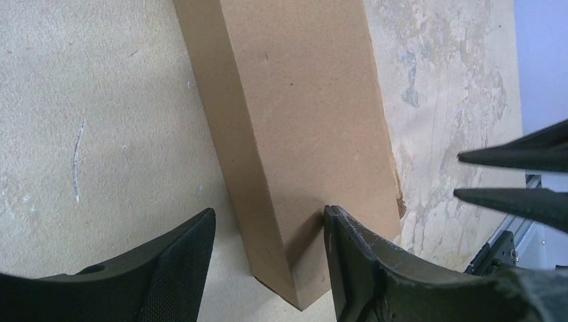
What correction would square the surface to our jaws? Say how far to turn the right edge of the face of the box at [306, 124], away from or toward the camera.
turn it toward the camera by 35°

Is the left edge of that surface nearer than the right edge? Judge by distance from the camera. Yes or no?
yes

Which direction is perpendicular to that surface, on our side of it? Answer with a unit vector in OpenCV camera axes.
x=0.57, y=0.03, z=-0.82

